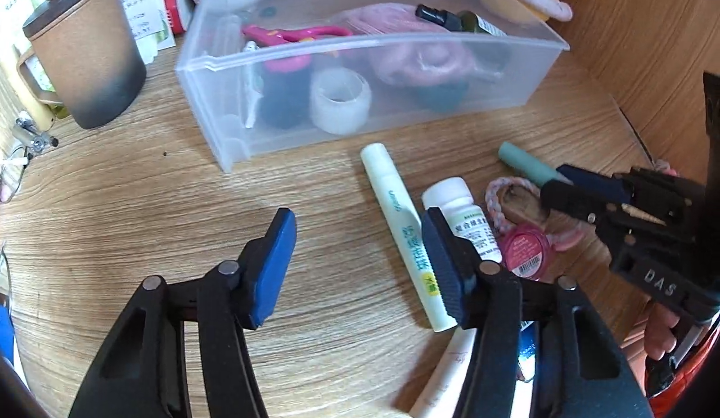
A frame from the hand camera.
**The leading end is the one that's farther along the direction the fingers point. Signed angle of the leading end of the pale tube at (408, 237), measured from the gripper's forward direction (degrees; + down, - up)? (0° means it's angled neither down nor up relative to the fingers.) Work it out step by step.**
Ends: upper (372, 143); lower (443, 330)
Axis, lower to upper (right, down, forward): [-0.29, -0.89, 0.35]
Fingers: [-0.01, -0.48, 0.88]
Result: -40

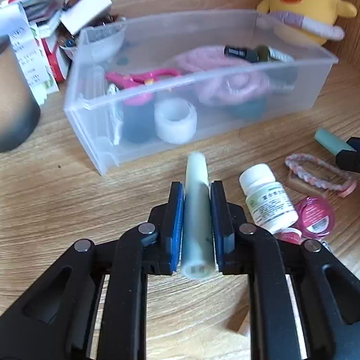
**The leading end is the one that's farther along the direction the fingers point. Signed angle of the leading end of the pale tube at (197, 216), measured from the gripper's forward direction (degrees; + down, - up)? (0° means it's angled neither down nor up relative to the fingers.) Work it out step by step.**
Ends: upper (197, 152); lower (198, 279)
Axis, lower to upper (right, down, forward): [0.07, -0.59, 0.81]
Fingers: [0.07, -0.46, 0.88]
Result: -8

